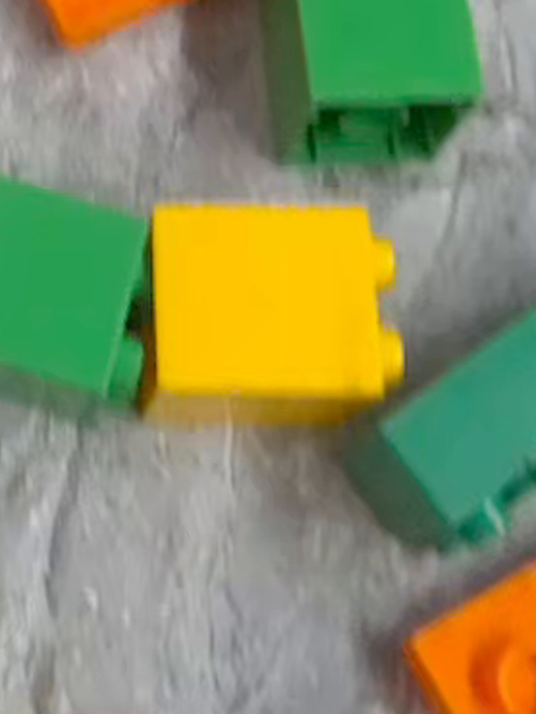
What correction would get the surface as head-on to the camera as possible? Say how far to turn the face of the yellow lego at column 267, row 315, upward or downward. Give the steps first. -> Normal (right, down, forward): [0.18, -0.18, -0.97]
Result: Turn it downward by 12 deg
